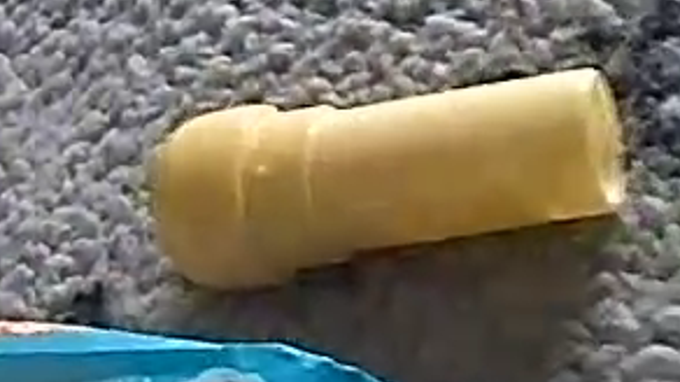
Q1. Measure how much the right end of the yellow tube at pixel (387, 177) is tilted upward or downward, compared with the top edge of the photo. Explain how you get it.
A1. Ends: right (623, 142); left (153, 212)
Result: Upward by 9°.

